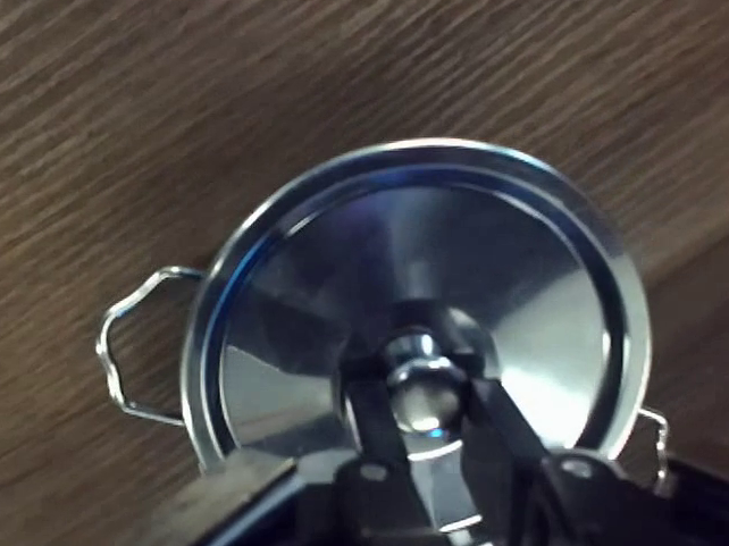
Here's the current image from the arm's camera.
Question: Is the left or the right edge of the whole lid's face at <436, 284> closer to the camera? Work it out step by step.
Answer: Normal (right, down, forward): x=0.12, y=0.26, z=-0.96
Result: Left.

